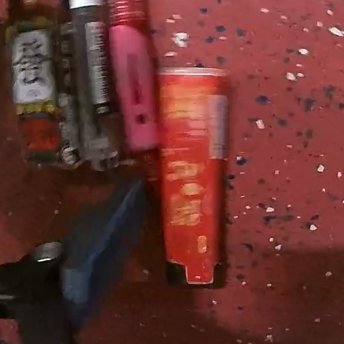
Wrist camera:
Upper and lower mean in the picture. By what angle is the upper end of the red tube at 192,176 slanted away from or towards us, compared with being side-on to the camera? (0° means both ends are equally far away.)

23 deg towards

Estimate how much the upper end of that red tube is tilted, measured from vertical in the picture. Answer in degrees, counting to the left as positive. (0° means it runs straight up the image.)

0

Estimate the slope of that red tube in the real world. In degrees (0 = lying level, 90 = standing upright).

1 deg

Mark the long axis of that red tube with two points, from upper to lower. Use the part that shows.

194,67 and 195,285

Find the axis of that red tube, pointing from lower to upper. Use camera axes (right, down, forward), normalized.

(-0.01, -0.94, -0.35)

